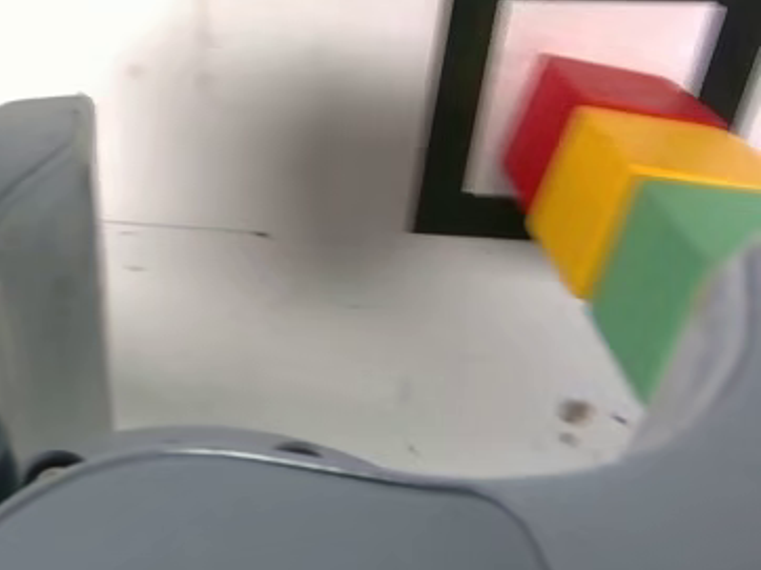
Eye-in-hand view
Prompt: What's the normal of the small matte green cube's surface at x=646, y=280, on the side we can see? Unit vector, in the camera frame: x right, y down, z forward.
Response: (-0.95, -0.07, -0.31)

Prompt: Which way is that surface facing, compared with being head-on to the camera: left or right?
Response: left

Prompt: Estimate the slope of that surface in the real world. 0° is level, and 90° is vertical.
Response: 84°

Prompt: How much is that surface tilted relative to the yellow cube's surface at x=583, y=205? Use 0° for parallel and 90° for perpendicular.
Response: 5°

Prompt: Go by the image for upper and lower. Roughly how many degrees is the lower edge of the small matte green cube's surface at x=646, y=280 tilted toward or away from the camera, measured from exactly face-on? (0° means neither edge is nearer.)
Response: 7° toward

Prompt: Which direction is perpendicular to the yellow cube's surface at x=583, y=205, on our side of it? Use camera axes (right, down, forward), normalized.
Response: (-0.96, -0.14, -0.25)

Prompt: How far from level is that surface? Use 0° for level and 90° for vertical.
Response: 89°

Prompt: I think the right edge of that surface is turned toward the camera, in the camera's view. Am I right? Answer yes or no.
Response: yes

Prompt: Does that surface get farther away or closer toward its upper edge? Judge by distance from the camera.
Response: farther away

